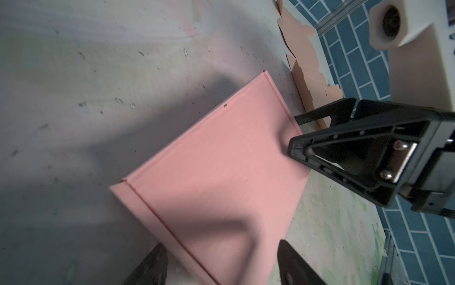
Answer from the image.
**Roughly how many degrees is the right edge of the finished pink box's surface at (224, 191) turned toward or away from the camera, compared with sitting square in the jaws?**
away by 34 degrees

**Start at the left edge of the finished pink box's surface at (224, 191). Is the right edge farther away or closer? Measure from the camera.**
farther away

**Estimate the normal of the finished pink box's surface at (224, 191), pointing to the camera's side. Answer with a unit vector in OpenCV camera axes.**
[0.59, -0.28, -0.76]

